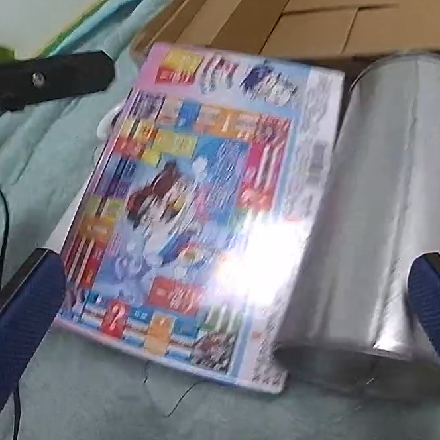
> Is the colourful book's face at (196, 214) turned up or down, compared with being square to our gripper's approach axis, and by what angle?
Up by 44 degrees
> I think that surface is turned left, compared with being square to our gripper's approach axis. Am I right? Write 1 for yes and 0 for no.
1
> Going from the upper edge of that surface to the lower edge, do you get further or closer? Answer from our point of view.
Closer
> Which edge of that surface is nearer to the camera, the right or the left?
Right
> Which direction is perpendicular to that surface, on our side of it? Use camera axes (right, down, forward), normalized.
(-0.18, -0.28, -0.94)
